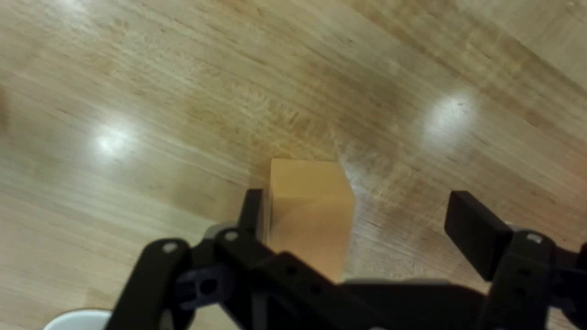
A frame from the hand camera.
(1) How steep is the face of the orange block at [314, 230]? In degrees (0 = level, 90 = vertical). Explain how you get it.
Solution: Normal (right, down, forward): x=0.09, y=0.42, z=-0.90
Up: x=0.11, y=0.42, z=-0.90
Result: 1 deg.
